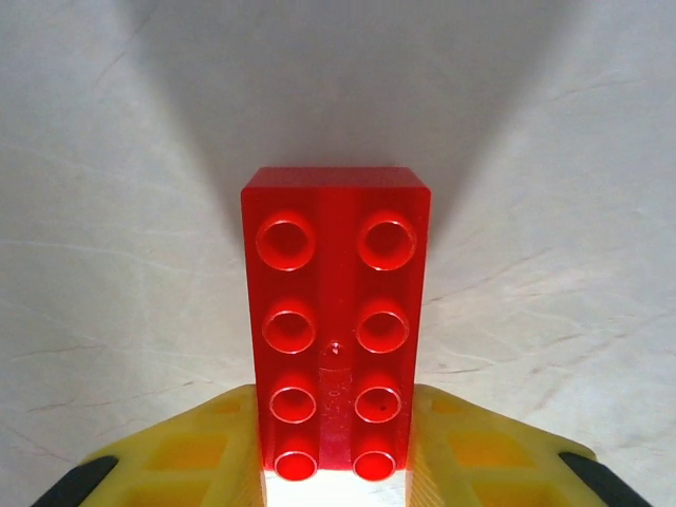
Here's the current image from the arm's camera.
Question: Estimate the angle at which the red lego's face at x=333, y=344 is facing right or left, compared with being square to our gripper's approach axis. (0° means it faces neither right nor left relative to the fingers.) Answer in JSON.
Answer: {"direction": "left", "degrees": 1}

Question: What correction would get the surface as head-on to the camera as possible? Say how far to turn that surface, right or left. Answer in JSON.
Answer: {"turn": "none", "degrees": 0}

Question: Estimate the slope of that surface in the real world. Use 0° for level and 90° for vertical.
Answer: 1°

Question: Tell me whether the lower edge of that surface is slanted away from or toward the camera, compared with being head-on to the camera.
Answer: away

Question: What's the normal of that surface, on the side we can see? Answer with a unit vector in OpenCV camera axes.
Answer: x=0.00, y=0.36, z=-0.93

